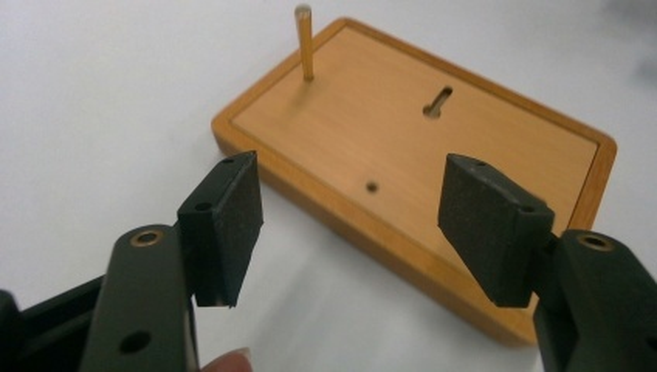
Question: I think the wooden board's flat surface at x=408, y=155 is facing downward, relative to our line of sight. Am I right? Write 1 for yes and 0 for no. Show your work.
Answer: Normal (right, down, forward): (0.01, -0.52, -0.85)
Result: 0

